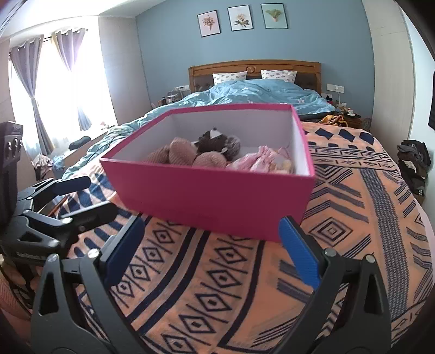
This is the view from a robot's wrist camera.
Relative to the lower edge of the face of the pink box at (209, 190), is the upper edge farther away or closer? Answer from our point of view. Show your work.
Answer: Normal (right, down, forward): (-0.31, 0.61, -0.73)
Result: closer
